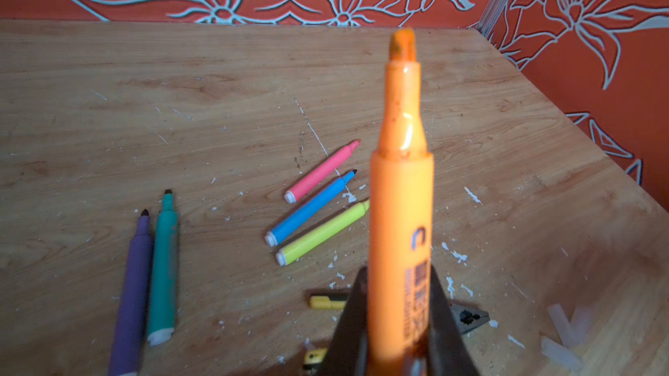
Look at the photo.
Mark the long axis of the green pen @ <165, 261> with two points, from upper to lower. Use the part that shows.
<169, 189> and <160, 343>
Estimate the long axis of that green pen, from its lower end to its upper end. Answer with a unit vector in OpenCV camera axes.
(-0.31, -0.82, 0.47)
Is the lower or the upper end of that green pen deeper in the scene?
The upper end
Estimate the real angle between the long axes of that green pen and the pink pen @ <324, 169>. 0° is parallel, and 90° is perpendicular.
61°
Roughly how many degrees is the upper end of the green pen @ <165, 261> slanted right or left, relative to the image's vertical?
Right by 3°
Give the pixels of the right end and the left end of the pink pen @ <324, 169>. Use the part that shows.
<359, 140> and <286, 201>
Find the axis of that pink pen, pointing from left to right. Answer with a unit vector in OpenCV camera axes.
(0.68, -0.58, 0.45)
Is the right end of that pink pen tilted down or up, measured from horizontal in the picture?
Up
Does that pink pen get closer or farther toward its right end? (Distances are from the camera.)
Farther
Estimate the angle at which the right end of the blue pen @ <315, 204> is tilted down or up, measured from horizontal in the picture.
Up by 39°
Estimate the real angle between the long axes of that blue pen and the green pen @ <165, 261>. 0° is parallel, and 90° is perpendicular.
64°
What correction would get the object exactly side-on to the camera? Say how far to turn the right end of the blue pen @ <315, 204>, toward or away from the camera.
Turn it toward the camera by 23°
